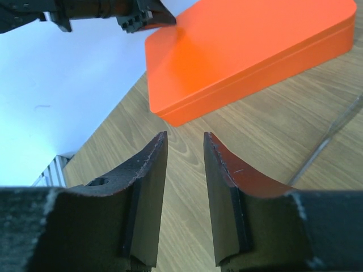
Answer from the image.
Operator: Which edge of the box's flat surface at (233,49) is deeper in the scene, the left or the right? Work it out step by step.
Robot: Normal (right, down, forward): (-0.51, -0.39, -0.76)
Result: left
